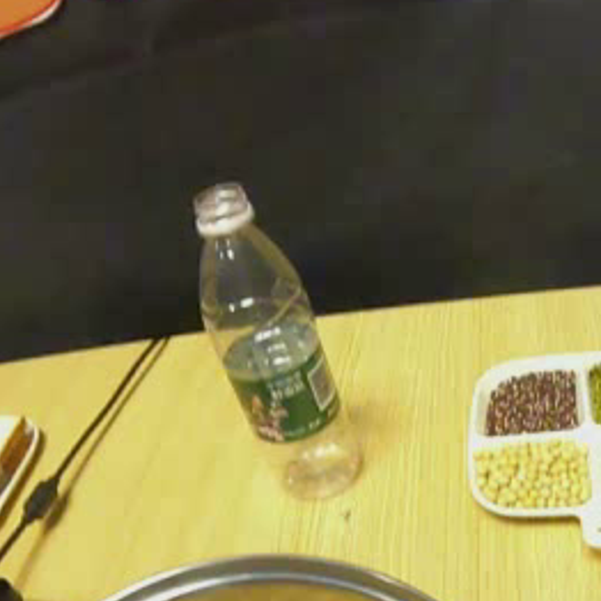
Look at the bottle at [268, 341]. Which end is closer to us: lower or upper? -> upper
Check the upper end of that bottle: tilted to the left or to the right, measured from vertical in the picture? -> left
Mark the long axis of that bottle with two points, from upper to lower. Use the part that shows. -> [210, 187] and [337, 493]
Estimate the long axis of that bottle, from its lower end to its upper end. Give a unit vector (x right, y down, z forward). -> [-0.31, -0.90, -0.31]
